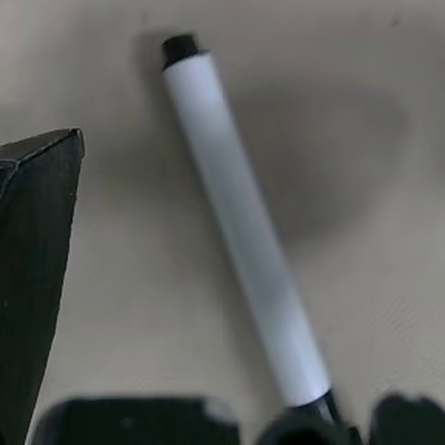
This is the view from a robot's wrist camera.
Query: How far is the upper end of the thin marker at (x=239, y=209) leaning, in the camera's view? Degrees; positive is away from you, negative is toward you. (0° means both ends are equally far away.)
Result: -3
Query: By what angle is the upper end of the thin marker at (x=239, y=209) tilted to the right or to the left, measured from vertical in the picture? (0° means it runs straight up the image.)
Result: Left by 20 deg
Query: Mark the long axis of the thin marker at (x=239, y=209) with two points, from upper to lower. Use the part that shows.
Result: (x=177, y=36) and (x=309, y=403)
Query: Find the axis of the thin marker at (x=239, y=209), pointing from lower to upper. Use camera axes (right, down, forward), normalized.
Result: [-0.34, -0.94, -0.07]
